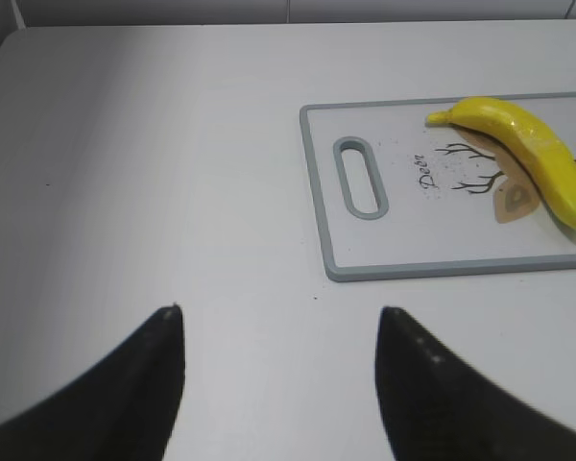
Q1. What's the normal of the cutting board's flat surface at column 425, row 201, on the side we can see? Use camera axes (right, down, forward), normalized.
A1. (0.02, -0.61, -0.79)

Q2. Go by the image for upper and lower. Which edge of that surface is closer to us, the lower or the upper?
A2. the lower edge

